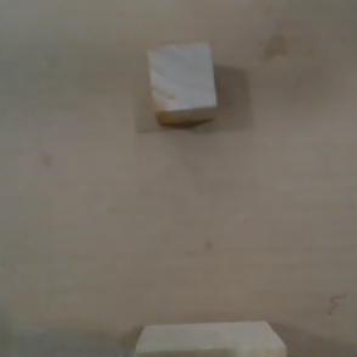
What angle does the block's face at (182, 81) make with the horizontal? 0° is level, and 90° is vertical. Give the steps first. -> Normal (right, down, forward): x=-0.03, y=-0.12, z=-0.99
Up: x=-0.03, y=-0.11, z=-0.99
Result: 1 deg
